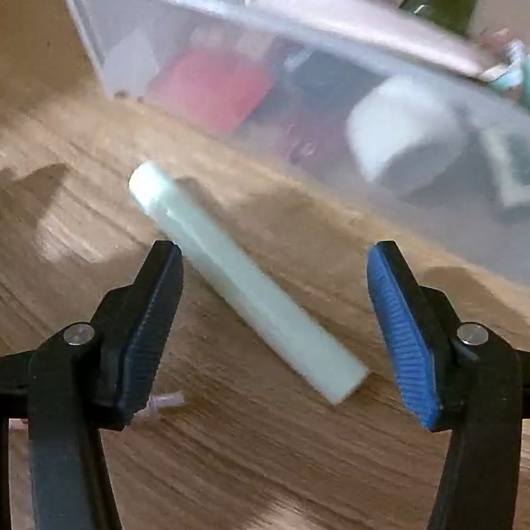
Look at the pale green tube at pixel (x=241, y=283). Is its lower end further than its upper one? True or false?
False.

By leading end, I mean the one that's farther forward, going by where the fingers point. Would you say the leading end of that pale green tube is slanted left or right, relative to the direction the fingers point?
Left.

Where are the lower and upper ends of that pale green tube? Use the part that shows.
(x=353, y=390) and (x=136, y=169)

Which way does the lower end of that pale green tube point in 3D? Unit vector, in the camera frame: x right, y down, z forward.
x=0.68, y=0.66, z=-0.32

